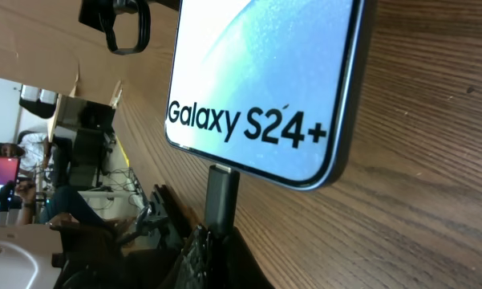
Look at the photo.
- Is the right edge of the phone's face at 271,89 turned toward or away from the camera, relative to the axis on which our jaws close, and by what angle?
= toward the camera by 47°
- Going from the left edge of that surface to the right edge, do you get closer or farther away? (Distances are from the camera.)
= closer
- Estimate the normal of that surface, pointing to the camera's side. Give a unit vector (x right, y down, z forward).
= (-0.68, -0.04, -0.73)
